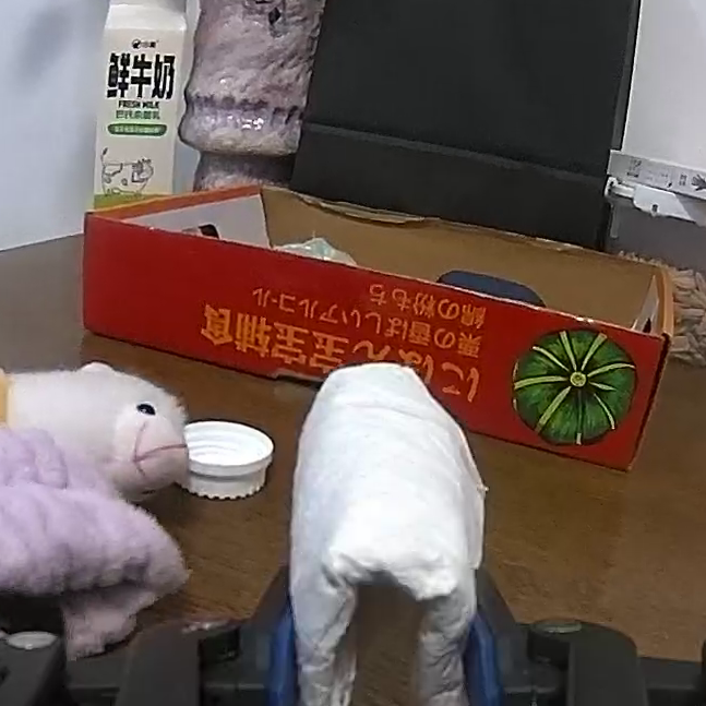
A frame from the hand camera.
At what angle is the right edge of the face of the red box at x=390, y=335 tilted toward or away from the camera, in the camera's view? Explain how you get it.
Normal (right, down, forward): (-0.35, 0.30, -0.89)
Result: toward the camera by 19°
